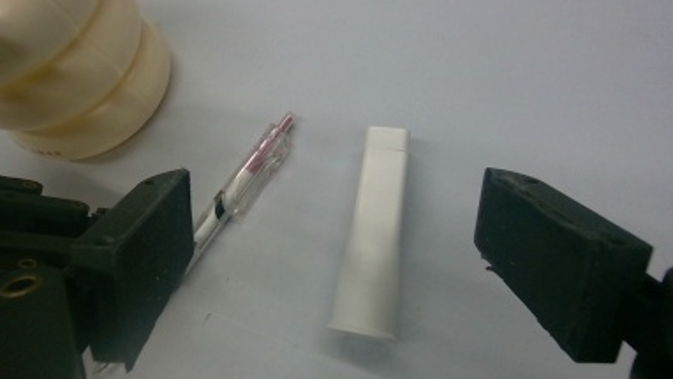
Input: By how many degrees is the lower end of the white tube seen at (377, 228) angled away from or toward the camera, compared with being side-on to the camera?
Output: 18 degrees toward
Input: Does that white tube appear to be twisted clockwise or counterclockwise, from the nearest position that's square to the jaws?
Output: clockwise
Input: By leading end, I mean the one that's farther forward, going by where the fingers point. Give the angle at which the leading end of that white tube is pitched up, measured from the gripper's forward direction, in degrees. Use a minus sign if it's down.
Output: 49
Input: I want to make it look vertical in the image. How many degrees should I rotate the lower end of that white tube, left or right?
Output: turn it 7 degrees right
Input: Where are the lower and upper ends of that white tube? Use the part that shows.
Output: (364, 336) and (388, 127)
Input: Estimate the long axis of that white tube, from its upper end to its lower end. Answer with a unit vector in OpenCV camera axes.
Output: [-0.15, 0.92, -0.36]
